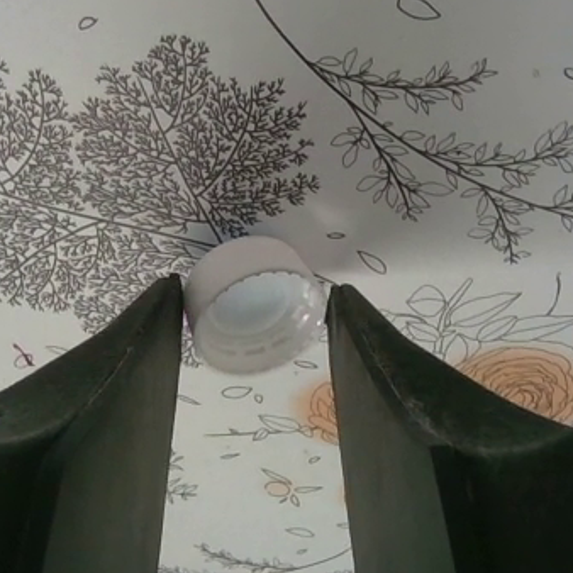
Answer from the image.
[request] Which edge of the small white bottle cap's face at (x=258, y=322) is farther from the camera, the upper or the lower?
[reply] lower
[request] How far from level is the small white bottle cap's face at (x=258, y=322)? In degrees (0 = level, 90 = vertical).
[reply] 20 degrees
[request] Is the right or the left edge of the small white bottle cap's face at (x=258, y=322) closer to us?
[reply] left
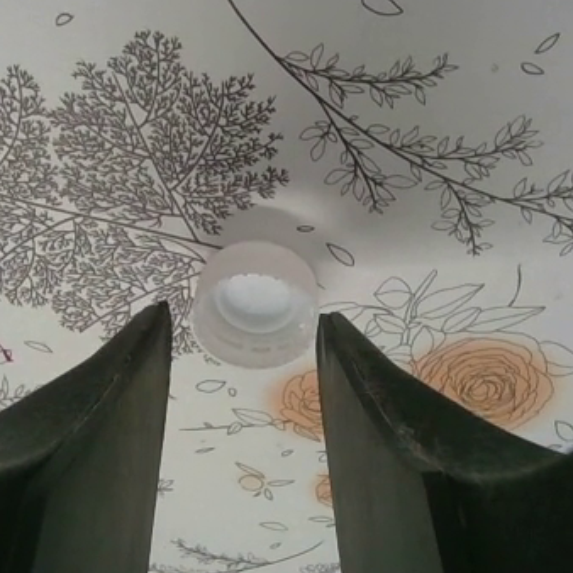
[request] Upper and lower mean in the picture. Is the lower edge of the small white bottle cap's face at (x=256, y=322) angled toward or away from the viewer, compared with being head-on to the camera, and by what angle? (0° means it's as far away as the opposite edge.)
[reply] away by 24 degrees
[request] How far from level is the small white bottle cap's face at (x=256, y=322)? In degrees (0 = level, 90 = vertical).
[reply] 18 degrees
